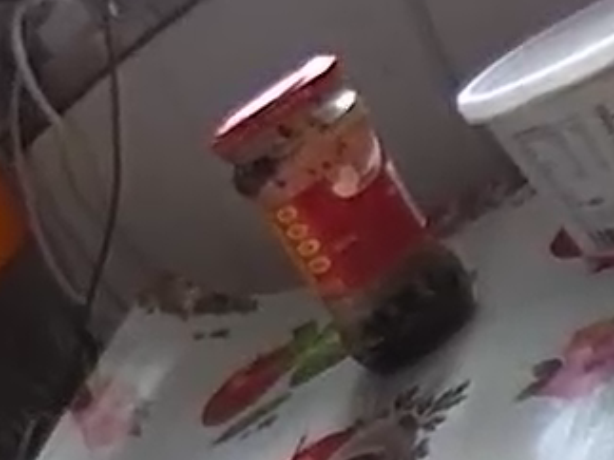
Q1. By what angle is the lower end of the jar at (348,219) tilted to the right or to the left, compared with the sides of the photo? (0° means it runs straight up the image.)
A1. Right by 32°.

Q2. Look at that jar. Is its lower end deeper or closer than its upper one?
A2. Deeper.

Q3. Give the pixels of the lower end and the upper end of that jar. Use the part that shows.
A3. (433,350) and (268,87)

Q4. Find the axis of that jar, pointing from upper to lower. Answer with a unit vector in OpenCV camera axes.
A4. [0.56, 0.81, 0.17]

